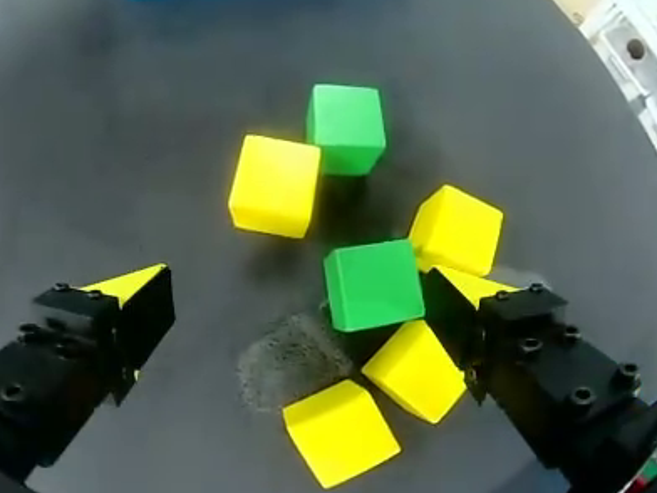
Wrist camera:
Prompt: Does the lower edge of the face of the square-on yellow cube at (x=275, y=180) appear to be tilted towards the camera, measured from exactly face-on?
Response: Yes.

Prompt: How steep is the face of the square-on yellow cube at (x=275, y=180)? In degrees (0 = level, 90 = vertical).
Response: 3 deg.

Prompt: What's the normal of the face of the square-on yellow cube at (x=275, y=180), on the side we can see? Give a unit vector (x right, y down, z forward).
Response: [0.14, -0.15, -0.98]

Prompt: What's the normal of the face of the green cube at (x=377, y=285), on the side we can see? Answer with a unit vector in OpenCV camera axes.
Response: [0.09, -0.17, -0.98]

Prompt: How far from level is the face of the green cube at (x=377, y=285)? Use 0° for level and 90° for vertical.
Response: 3 deg.

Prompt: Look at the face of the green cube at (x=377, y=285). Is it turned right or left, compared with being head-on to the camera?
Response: Right.

